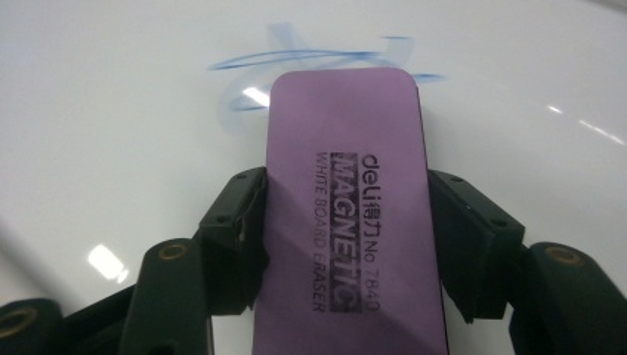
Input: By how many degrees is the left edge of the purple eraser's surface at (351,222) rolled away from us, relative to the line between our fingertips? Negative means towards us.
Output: 5
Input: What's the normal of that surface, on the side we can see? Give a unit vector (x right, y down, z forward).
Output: (-0.08, -0.26, -0.96)
